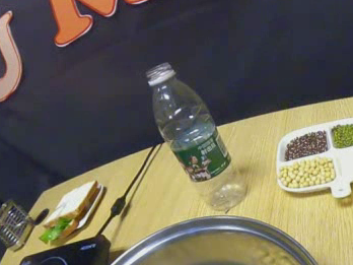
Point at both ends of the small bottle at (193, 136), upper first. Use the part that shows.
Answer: (156, 65) and (234, 206)
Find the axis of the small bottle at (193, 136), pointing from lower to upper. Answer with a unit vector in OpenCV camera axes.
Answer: x=-0.47, y=-0.86, z=-0.19
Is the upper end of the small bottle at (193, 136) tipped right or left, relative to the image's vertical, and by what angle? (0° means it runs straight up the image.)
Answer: left by 29 deg
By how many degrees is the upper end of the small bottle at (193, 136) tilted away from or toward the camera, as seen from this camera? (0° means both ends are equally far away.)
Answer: toward by 14 deg
